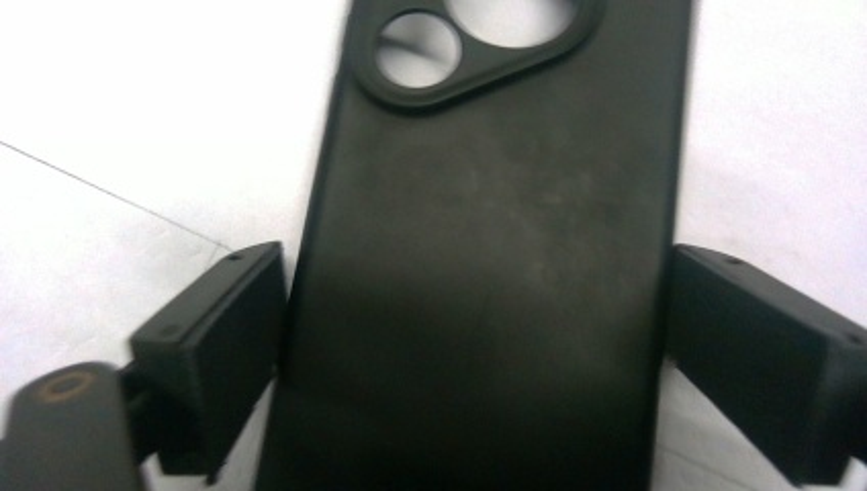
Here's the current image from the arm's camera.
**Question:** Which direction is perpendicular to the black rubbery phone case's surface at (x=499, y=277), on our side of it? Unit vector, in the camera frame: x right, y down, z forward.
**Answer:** x=-0.05, y=-0.13, z=-0.99

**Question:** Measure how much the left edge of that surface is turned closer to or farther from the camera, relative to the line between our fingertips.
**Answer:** Farther by 3°

